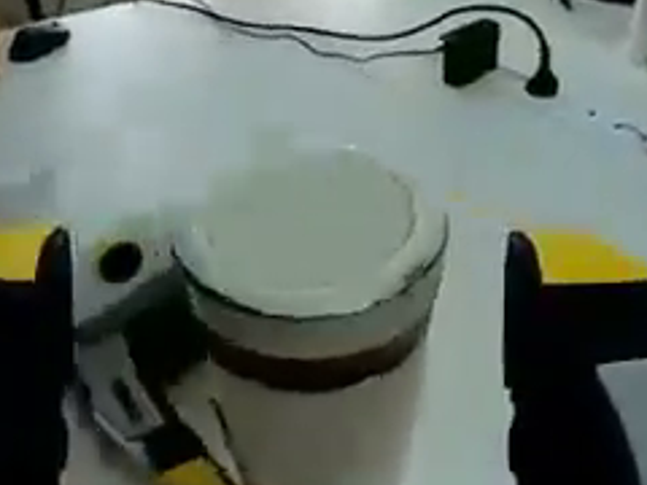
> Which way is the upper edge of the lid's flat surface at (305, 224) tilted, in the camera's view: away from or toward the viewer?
Away
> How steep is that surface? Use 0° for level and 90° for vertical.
4°
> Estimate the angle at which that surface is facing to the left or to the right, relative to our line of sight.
Left by 5°
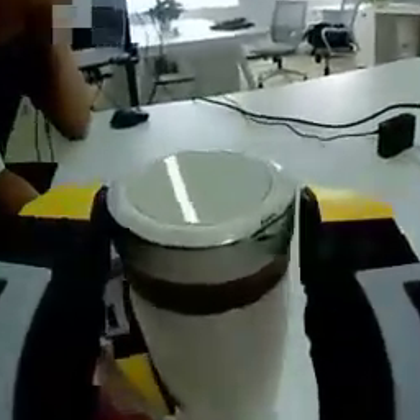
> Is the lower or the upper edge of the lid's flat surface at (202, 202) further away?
Upper
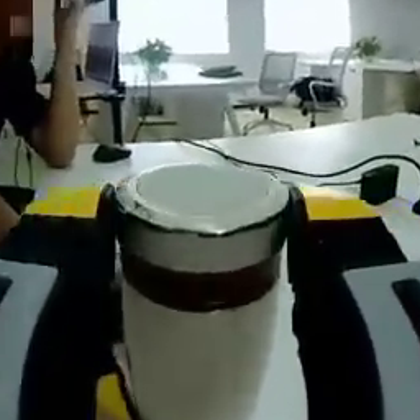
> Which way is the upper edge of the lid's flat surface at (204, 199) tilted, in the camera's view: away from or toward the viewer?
Away
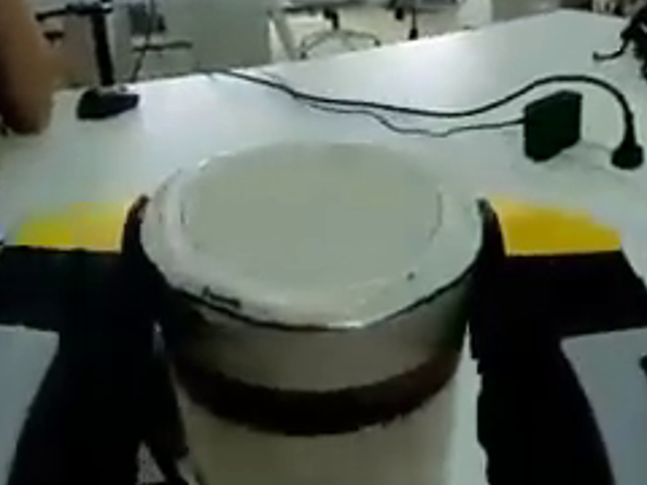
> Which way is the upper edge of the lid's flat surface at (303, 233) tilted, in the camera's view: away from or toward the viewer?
Away
